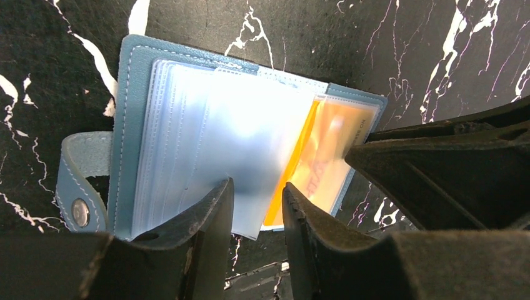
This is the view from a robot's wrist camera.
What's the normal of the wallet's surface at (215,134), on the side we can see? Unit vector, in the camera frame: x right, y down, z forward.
x=0.44, y=0.41, z=-0.80
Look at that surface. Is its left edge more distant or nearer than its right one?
nearer
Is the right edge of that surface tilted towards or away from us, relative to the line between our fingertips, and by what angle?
25 deg away from us
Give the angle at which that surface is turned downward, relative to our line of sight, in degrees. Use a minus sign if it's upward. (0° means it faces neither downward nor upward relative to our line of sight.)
22
